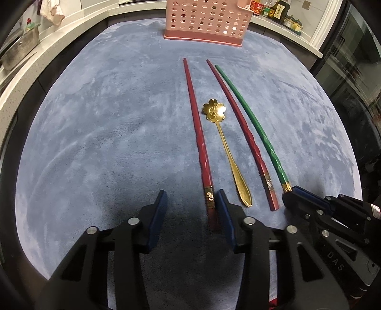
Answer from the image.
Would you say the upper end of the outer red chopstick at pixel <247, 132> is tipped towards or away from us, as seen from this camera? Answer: Away.
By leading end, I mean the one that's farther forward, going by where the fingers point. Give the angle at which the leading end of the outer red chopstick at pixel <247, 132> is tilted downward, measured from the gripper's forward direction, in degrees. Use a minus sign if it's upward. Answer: -52
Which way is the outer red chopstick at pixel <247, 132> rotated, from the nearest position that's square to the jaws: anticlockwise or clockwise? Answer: Anticlockwise.
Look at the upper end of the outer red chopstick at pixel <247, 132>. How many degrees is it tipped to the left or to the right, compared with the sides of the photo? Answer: Left by 24 degrees.
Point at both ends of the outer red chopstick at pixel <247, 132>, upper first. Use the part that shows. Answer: <207, 59> and <275, 210>
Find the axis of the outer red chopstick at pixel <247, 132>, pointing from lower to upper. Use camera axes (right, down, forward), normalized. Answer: (-0.24, -0.90, 0.37)
